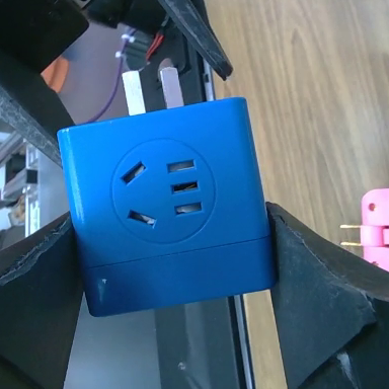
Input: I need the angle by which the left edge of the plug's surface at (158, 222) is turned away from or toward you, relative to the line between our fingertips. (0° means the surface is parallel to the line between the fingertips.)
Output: 0°
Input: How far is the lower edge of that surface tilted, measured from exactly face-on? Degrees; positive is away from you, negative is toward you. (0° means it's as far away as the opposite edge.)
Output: 9
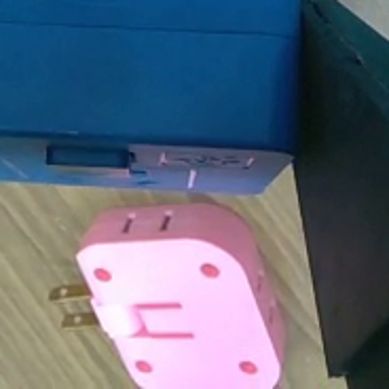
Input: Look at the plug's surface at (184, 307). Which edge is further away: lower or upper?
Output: The lower edge
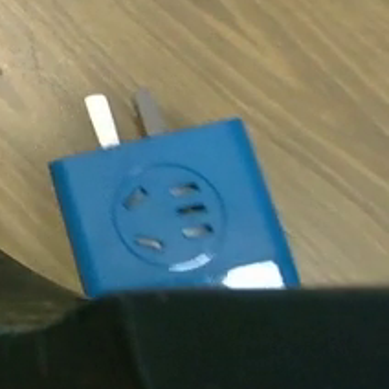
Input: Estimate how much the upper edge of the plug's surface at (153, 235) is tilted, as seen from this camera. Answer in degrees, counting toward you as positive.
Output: 0
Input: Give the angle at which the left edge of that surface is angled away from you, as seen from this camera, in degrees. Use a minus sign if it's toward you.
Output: -5
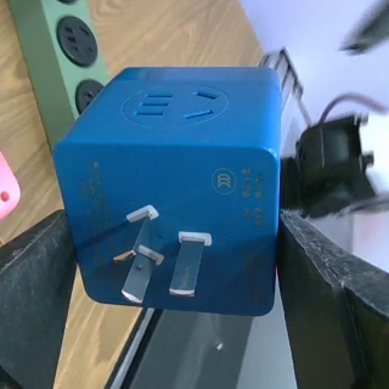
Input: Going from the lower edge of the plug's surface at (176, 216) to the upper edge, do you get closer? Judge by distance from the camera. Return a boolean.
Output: True
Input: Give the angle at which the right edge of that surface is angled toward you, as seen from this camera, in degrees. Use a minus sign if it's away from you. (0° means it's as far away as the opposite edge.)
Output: 12
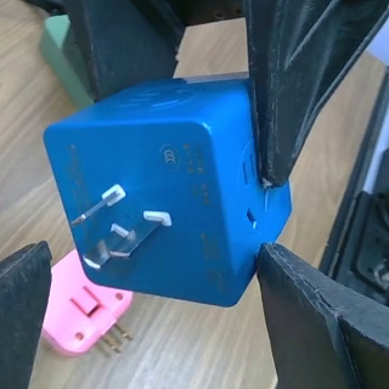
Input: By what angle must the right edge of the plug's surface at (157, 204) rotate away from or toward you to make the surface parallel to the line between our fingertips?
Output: Turn it away from me by 28°
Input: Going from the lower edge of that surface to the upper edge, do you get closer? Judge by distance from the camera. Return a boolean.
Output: True
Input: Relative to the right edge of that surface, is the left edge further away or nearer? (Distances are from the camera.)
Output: Further away
